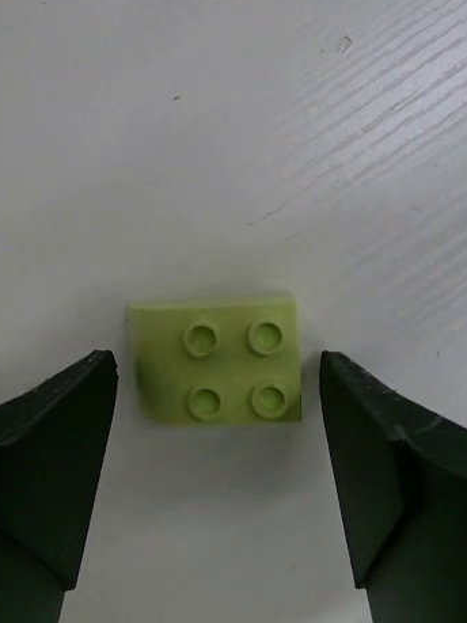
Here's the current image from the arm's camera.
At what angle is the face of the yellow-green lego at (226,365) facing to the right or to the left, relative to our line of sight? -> to the left by 7 degrees
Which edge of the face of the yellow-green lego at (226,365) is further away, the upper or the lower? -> the lower edge
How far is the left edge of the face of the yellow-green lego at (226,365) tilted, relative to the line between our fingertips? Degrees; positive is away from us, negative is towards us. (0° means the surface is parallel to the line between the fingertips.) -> 5
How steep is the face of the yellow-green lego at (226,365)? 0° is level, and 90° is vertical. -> 3 degrees
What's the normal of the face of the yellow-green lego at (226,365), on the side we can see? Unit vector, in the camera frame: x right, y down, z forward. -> [-0.10, 0.10, -0.99]
